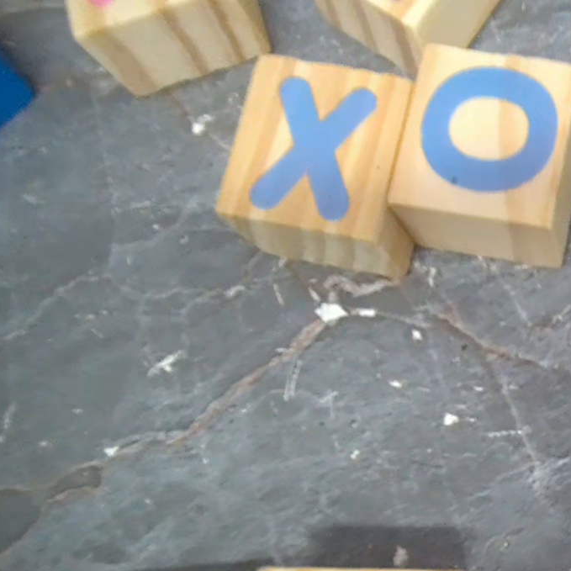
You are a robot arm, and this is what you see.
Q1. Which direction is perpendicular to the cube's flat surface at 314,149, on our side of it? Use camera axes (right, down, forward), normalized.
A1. x=-0.50, y=-0.40, z=-0.77

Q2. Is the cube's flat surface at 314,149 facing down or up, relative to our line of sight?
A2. up

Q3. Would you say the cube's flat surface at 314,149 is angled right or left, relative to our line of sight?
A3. left

